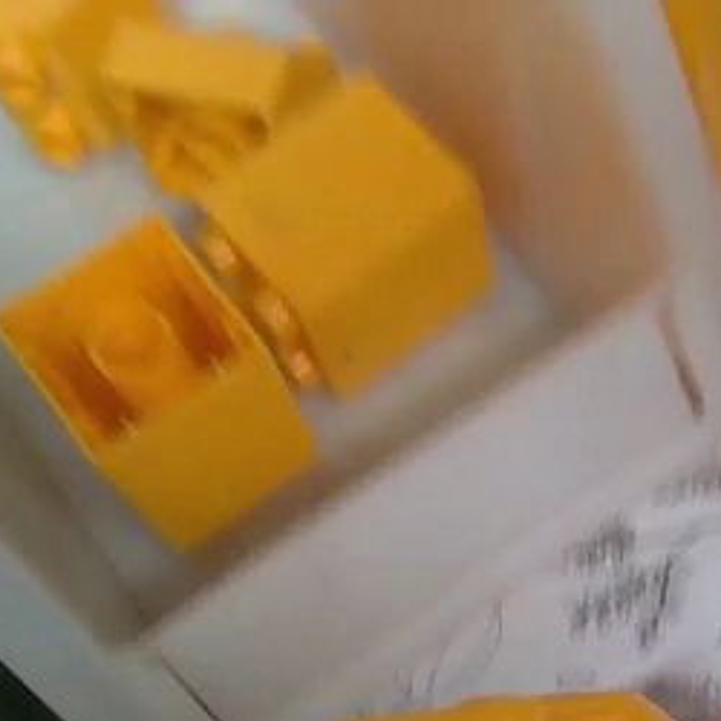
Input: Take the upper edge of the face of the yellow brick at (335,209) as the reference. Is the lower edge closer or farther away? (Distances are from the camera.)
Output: Closer.
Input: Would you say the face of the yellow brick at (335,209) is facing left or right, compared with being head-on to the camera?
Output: Left.
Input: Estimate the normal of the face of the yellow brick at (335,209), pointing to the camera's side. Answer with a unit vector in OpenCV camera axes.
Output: (-0.15, -0.47, -0.87)
